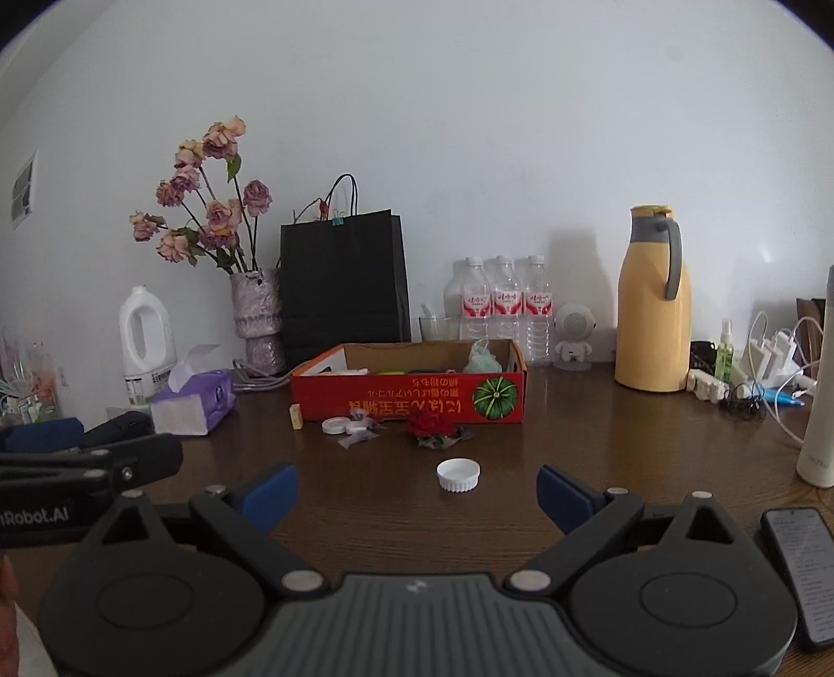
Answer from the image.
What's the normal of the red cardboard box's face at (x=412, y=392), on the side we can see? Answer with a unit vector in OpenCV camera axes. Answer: [-0.16, 0.22, -0.96]
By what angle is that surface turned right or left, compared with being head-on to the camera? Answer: left by 11 degrees
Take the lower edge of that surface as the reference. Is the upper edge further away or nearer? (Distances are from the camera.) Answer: nearer
